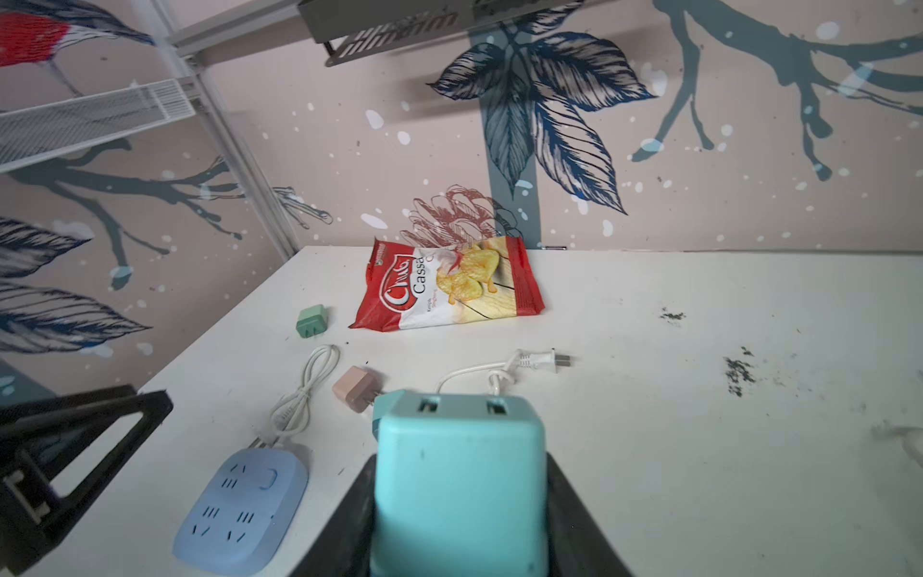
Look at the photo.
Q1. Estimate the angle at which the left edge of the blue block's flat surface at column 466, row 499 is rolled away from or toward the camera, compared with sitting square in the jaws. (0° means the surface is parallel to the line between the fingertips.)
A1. Away from the camera by 1°.

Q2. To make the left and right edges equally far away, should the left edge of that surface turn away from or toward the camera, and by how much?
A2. 0°.

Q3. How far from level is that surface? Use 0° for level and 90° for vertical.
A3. 48°.

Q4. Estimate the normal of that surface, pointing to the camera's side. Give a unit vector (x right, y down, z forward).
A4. (-0.01, -0.08, -1.00)

